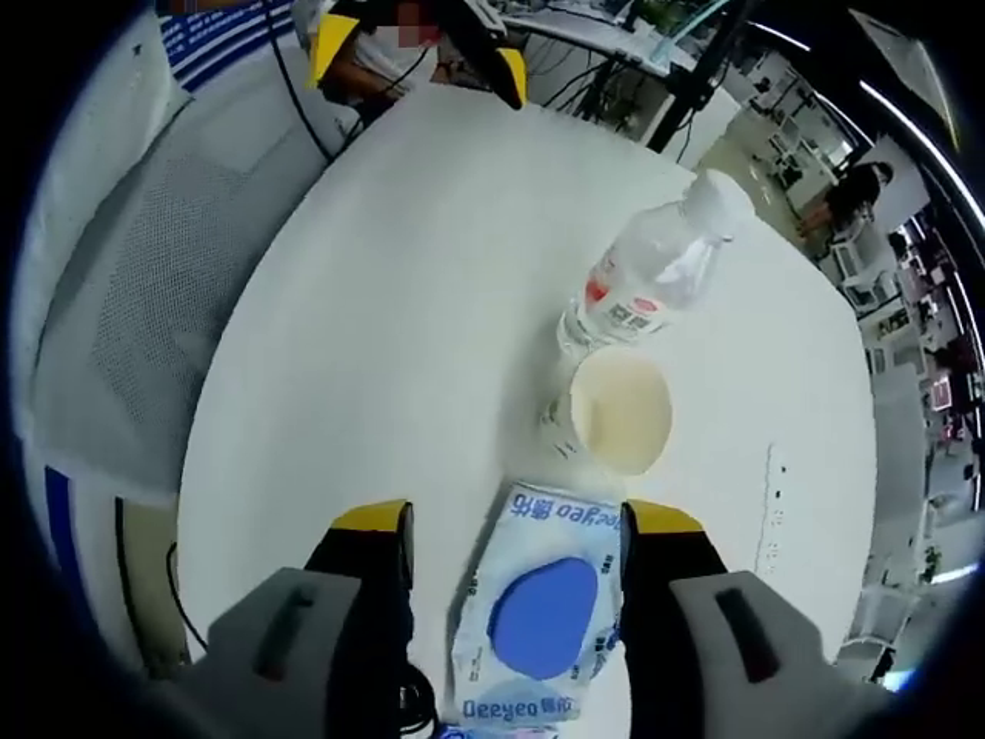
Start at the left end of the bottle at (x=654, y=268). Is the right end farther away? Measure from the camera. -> No.
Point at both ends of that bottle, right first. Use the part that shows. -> (x=738, y=185) and (x=565, y=352)
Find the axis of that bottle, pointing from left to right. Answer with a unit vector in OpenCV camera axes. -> [0.29, -0.38, -0.88]
